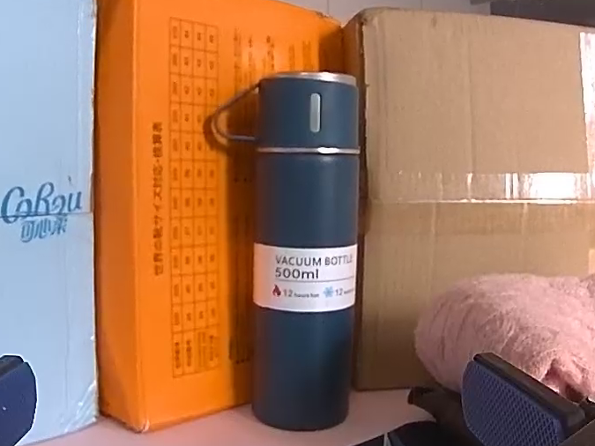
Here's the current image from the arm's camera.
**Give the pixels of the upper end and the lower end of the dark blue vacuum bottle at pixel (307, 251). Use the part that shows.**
(311, 72) and (299, 429)

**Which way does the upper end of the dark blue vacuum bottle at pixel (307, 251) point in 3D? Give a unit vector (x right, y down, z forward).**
x=0.03, y=-1.00, z=-0.09

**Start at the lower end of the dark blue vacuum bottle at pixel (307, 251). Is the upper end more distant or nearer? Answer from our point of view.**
Nearer

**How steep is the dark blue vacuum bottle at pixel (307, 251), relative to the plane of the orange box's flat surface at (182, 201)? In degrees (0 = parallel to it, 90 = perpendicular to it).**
2°

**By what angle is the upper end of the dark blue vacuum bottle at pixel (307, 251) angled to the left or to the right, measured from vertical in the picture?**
Right by 2°

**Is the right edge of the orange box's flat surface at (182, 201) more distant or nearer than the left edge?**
More distant

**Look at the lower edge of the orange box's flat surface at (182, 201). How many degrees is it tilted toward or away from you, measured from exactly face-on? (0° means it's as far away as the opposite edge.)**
Away by 1°

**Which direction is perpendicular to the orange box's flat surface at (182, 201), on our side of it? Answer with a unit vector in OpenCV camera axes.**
x=0.73, y=0.04, z=-0.69

